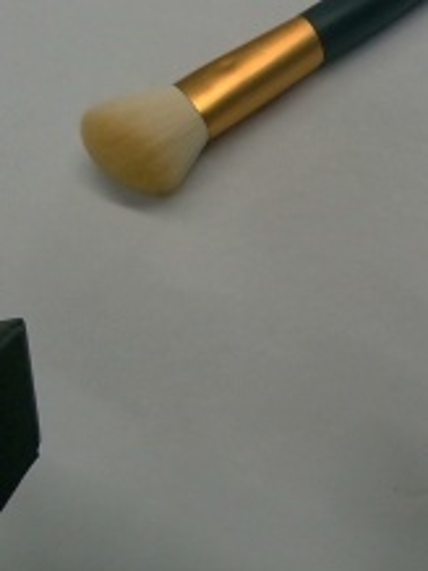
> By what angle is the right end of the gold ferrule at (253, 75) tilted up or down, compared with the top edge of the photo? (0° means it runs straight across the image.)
31° up
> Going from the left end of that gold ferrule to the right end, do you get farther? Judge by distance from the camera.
yes
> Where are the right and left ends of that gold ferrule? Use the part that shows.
(317, 36) and (192, 112)
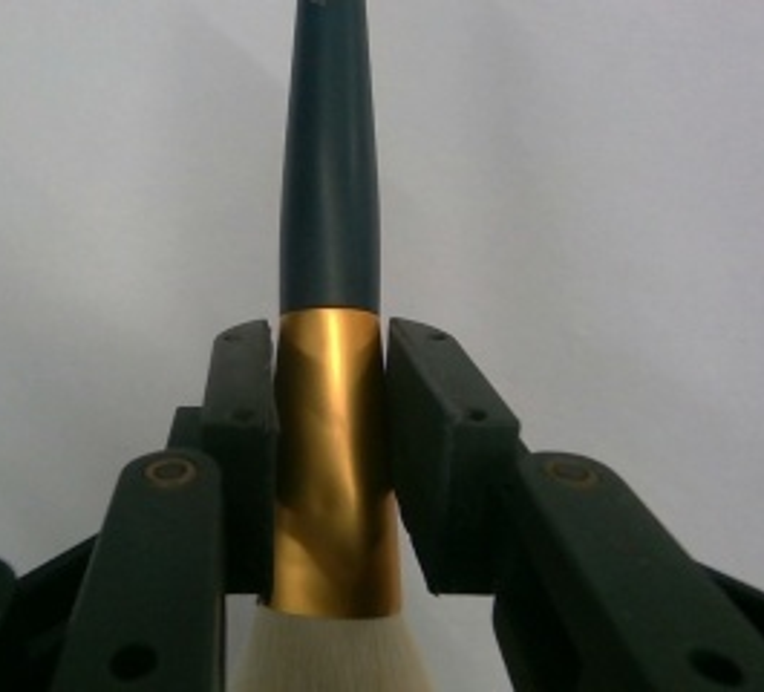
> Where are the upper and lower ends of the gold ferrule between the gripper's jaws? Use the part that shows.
(326, 310) and (343, 616)
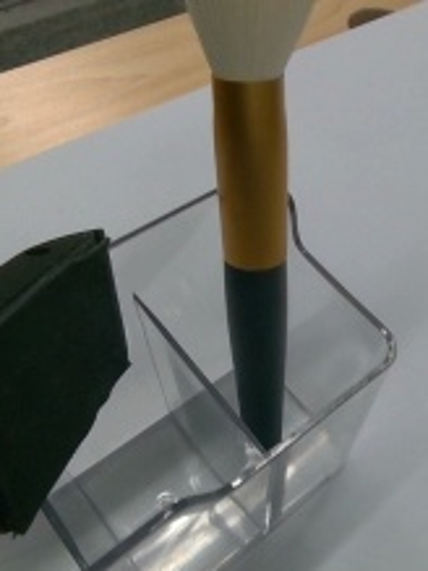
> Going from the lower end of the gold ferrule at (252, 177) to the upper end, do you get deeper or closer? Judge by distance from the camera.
closer
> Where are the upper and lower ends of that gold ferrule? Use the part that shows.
(247, 79) and (256, 269)
